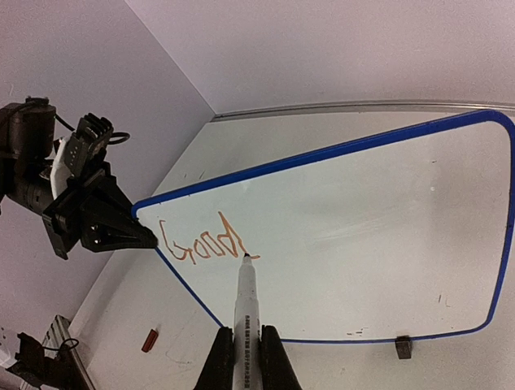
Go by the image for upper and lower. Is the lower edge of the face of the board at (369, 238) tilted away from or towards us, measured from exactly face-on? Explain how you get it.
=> Normal (right, down, forward): x=-0.30, y=0.55, z=-0.78
Result: away
